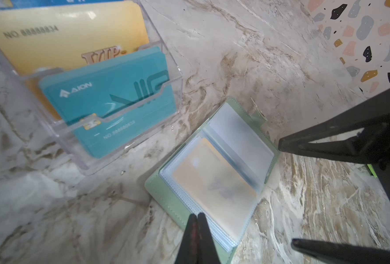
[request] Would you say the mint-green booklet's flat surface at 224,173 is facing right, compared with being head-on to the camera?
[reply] Yes
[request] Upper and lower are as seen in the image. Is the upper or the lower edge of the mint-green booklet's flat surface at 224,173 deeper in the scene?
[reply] The upper edge
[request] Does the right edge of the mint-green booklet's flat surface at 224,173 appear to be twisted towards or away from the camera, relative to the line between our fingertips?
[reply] Away from the camera
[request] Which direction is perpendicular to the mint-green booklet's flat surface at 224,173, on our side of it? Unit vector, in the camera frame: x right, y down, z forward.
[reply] [0.40, -0.38, -0.83]
